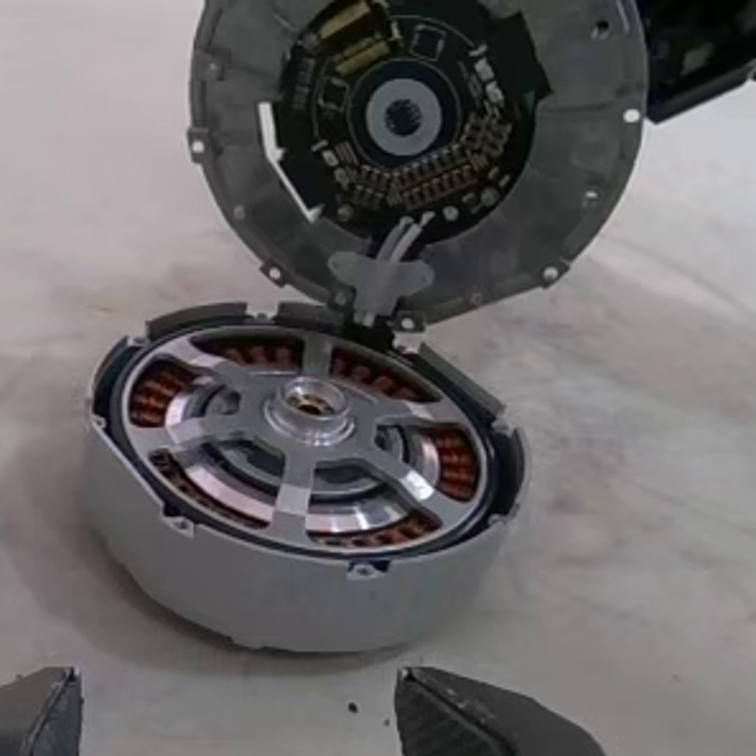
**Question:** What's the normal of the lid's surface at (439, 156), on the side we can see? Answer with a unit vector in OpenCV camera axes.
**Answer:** x=-0.19, y=0.39, z=-0.90

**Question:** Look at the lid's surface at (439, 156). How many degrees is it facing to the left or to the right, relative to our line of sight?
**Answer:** 8 deg to the left.

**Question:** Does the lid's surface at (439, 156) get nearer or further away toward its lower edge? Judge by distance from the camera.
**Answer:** Further away.

